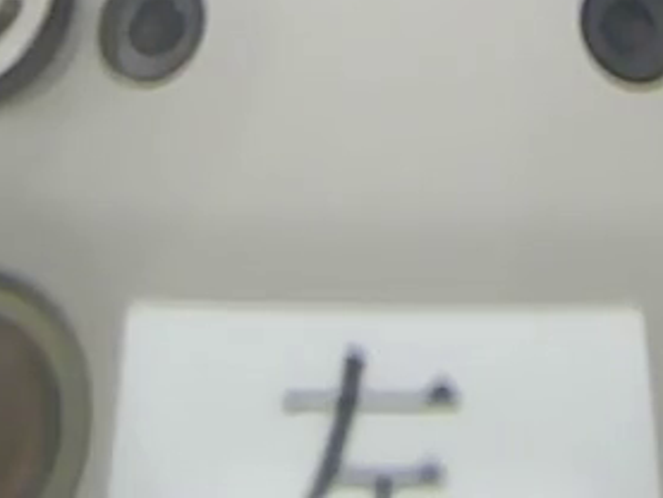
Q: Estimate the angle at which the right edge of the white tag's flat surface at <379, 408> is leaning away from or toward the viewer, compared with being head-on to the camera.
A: 4° away
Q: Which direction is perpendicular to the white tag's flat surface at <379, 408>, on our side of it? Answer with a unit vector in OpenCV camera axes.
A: [0.04, -0.15, -0.99]
